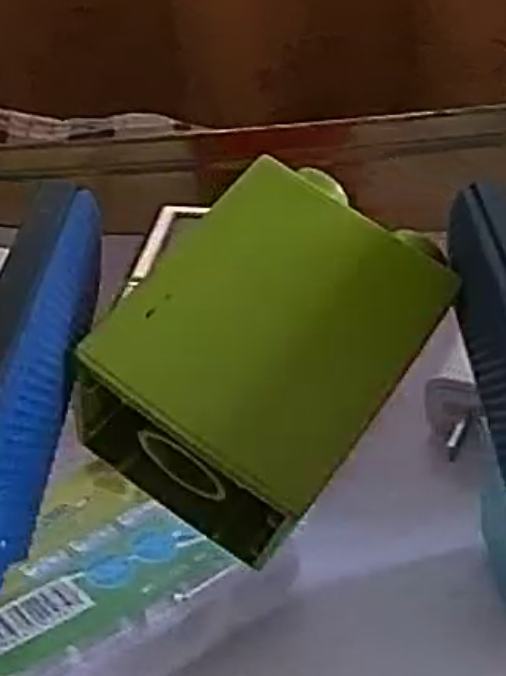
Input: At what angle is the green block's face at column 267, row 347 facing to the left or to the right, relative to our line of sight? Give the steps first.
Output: Normal (right, down, forward): (0.06, -0.26, -0.96)
Result: 4 degrees right.
